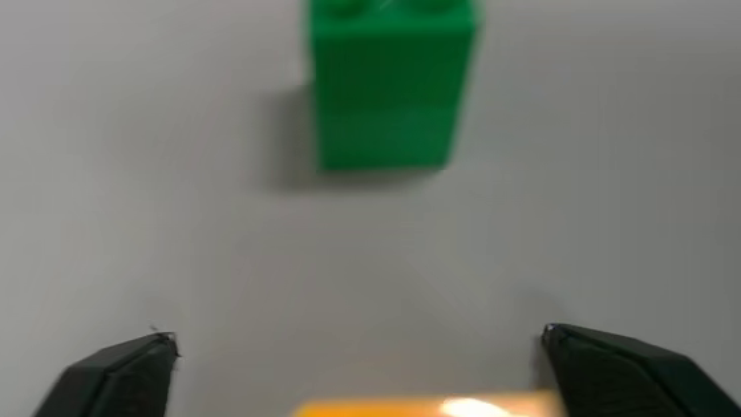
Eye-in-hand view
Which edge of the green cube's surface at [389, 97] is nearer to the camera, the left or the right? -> left
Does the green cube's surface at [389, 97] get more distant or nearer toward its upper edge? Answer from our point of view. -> nearer
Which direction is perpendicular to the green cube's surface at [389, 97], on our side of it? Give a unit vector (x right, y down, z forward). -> [0.08, 0.79, -0.61]
